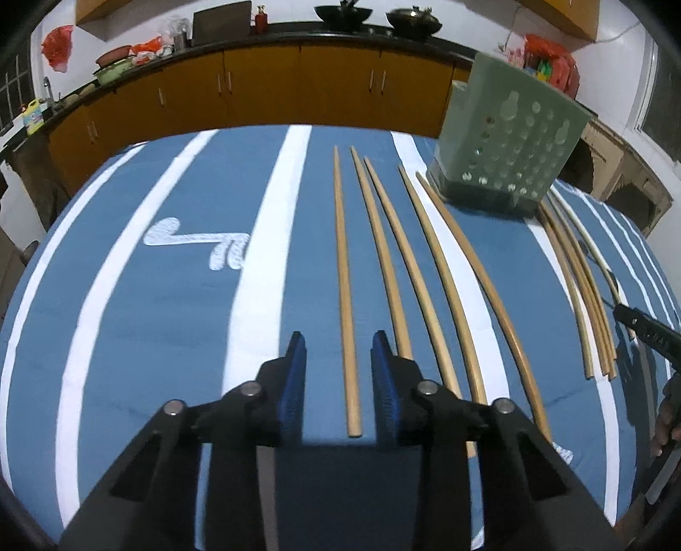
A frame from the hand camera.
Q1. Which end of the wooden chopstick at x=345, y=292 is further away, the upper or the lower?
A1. The upper end

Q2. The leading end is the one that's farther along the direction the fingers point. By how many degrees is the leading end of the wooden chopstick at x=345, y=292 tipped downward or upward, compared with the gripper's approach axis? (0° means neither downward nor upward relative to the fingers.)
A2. Upward by 37°

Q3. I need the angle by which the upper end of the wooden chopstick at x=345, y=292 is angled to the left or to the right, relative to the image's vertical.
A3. To the left by 4°

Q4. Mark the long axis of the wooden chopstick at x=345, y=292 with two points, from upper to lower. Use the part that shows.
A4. x=334, y=146 and x=354, y=437

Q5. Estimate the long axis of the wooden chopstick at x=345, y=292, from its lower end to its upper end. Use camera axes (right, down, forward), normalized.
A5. [-0.05, -0.80, 0.60]

